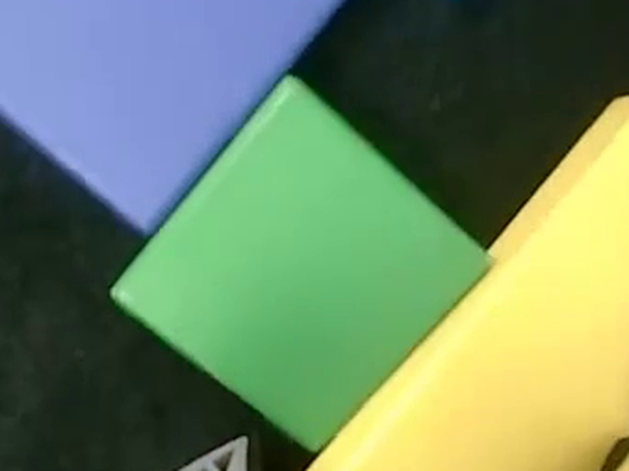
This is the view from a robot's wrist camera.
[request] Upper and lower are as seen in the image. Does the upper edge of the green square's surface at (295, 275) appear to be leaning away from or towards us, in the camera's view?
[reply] towards us
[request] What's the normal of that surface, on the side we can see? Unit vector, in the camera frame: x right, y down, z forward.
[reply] x=0.09, y=0.19, z=-0.98
